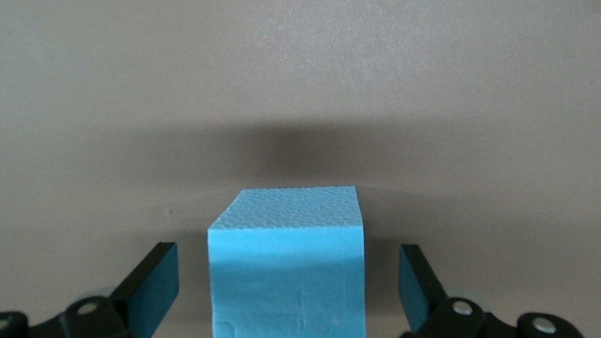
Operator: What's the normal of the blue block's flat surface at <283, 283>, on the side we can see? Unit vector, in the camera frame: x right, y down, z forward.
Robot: [-0.07, 0.19, -0.98]
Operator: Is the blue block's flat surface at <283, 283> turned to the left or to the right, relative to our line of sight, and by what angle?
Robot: 7 degrees left
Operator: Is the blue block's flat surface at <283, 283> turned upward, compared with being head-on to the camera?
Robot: no
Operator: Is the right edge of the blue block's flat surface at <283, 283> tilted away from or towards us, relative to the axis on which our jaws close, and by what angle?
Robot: 2 degrees towards
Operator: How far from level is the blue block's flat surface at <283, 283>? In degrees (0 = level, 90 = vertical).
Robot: 2 degrees
